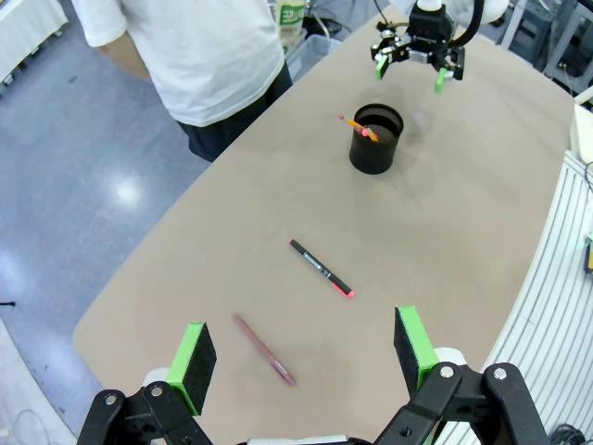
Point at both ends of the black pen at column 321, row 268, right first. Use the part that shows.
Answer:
column 353, row 297 and column 290, row 240
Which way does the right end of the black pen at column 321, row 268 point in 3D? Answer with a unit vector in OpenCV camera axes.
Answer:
x=0.71, y=0.63, z=-0.32
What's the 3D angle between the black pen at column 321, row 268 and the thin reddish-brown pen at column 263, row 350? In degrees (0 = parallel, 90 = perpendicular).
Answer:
4°
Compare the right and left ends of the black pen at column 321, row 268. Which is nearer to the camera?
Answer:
Right
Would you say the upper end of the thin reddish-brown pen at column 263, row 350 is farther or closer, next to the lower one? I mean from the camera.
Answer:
Farther
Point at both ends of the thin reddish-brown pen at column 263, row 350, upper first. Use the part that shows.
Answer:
column 234, row 314 and column 294, row 385
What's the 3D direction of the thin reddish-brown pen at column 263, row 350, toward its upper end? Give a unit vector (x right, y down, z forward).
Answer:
x=-0.65, y=-0.67, z=0.35
